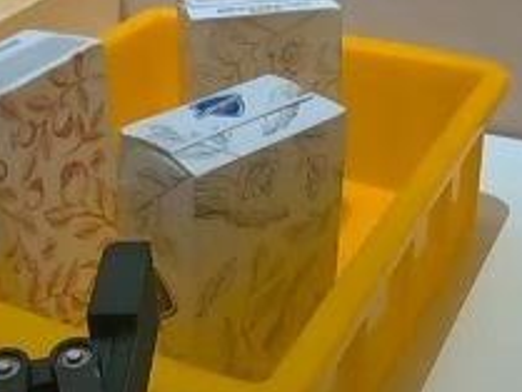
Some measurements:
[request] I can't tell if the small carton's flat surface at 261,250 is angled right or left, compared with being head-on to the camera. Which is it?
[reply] right
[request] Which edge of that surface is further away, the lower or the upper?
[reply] the lower edge
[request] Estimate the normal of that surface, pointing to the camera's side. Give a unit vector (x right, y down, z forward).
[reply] (0.68, 0.40, -0.61)
